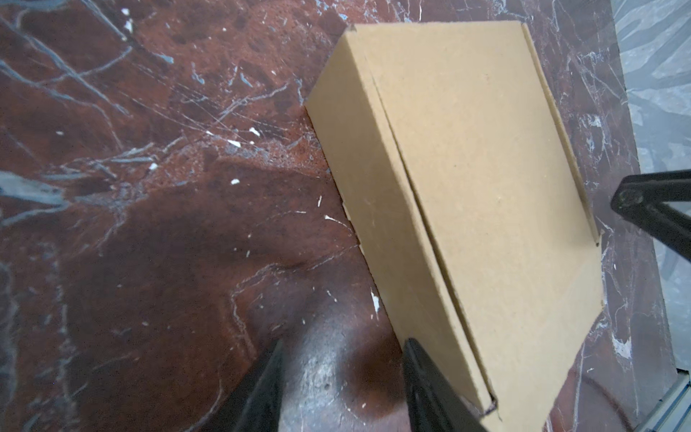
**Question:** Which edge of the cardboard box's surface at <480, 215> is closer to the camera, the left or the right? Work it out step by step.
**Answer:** Normal (right, down, forward): x=0.47, y=-0.14, z=-0.87
Result: left

